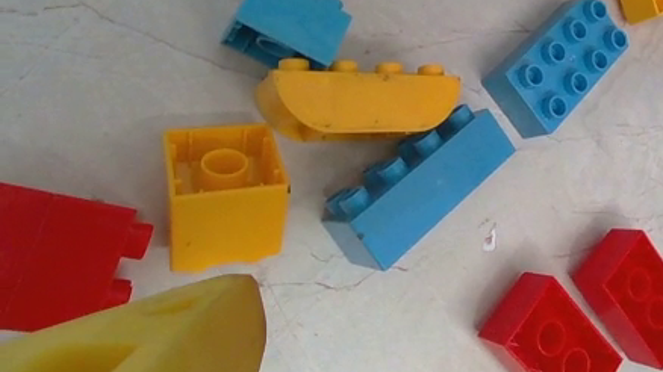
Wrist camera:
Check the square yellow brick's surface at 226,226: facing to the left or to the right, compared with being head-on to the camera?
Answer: right
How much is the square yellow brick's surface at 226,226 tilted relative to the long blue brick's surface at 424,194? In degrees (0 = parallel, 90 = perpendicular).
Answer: 40°
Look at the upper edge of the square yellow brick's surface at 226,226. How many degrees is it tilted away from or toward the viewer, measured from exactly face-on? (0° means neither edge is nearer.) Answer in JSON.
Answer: {"direction": "toward", "degrees": 43}
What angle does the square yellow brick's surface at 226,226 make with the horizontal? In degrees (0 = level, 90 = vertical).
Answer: 40°
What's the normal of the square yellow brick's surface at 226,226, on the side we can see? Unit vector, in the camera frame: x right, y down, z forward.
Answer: x=0.29, y=0.63, z=-0.73
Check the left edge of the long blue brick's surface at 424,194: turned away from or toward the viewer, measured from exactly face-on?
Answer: toward
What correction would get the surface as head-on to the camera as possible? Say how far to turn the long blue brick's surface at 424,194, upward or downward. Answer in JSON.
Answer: {"turn": "down", "degrees": 1}
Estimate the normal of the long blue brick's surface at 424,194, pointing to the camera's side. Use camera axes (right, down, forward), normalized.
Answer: x=0.29, y=-0.02, z=-0.96
